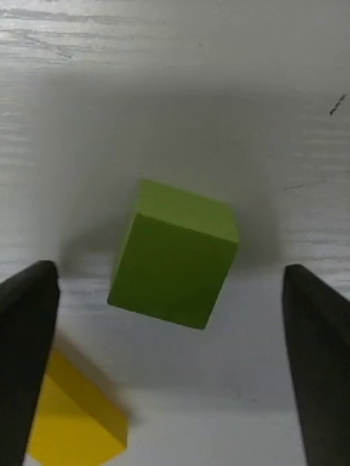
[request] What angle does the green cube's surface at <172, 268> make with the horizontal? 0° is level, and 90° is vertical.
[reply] 2°.
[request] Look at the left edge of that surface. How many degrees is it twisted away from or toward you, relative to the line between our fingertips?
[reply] 0°.
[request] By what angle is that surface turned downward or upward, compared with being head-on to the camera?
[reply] 26° down.
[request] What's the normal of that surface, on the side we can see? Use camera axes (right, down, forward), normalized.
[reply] (-0.03, 0.39, -0.92)
